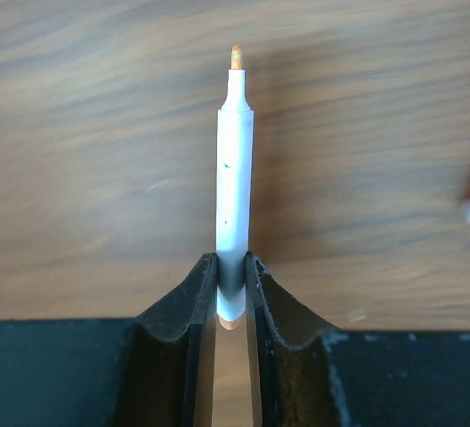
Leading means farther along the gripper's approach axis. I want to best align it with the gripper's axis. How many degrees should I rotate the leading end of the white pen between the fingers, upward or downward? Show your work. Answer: Ends: upper 239,45; lower 229,328
Axis, lower to upper (right, down, forward): (0.04, -0.94, -0.34)
Fingers: (0.00, -0.76, 0.65)
Result: Turn it 60° downward.
